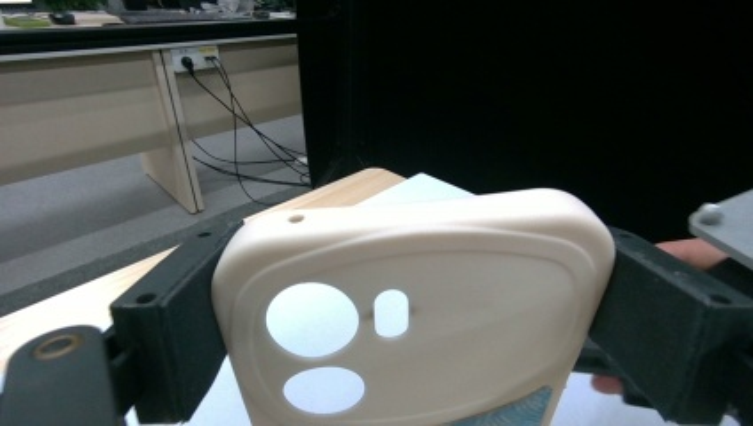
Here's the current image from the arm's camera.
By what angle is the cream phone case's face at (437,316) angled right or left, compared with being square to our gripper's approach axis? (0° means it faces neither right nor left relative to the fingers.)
4° right.
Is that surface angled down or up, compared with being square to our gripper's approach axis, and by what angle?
4° down.
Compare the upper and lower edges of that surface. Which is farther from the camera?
The lower edge.
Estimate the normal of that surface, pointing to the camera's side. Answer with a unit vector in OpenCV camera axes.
x=0.07, y=0.38, z=-0.92
